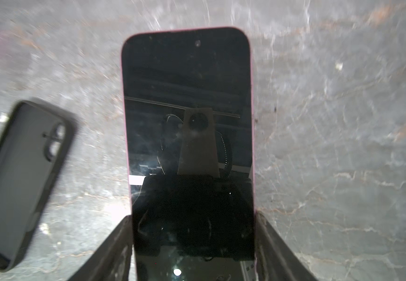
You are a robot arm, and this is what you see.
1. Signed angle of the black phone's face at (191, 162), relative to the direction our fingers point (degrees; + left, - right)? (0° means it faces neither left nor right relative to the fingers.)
3
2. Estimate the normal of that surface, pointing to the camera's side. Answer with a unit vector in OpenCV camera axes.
(0.03, 0.06, -1.00)
